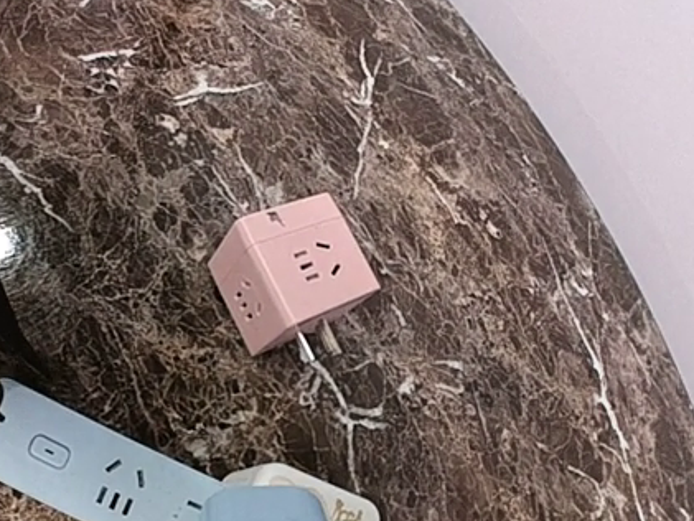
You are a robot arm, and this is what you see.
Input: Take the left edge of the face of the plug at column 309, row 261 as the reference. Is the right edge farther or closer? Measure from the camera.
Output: Farther.
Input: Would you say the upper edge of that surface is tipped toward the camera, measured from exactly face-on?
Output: Nope.
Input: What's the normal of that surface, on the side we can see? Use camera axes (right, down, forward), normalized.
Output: (0.45, -0.39, -0.80)
